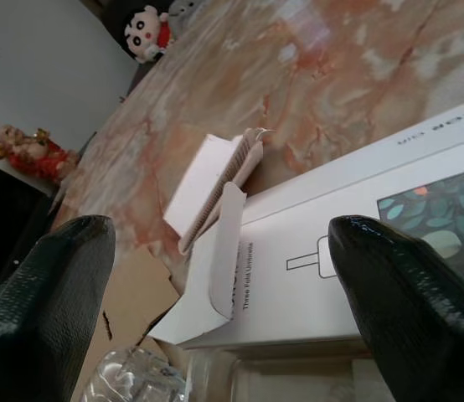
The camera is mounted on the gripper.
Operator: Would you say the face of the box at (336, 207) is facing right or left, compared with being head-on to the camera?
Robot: left
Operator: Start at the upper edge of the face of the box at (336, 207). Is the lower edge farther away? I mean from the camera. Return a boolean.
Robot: false
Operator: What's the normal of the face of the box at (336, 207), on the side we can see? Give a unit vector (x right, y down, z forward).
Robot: (-0.62, -0.61, -0.49)
